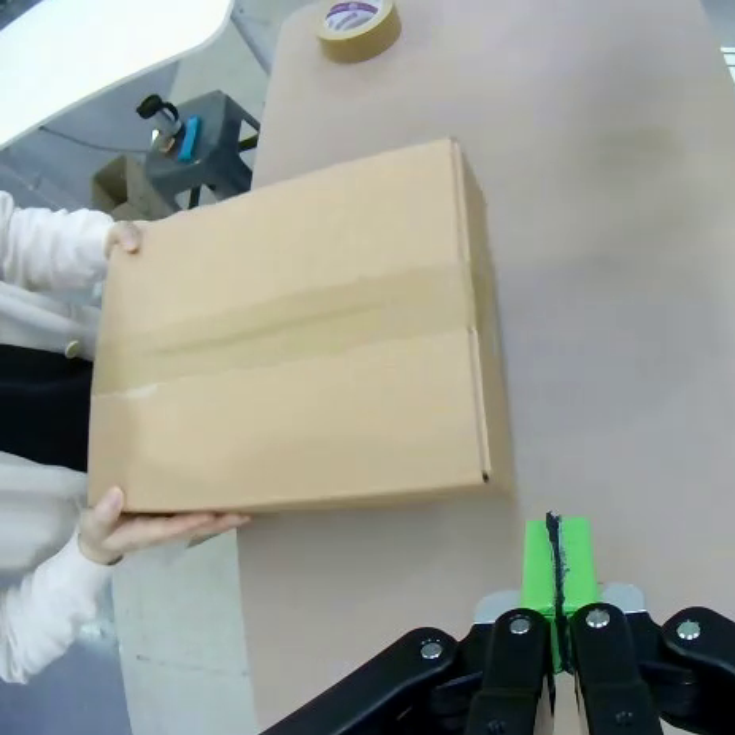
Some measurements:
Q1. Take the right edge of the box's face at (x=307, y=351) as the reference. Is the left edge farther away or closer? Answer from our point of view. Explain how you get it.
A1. Normal (right, down, forward): [-0.38, -0.23, -0.89]
Result: farther away

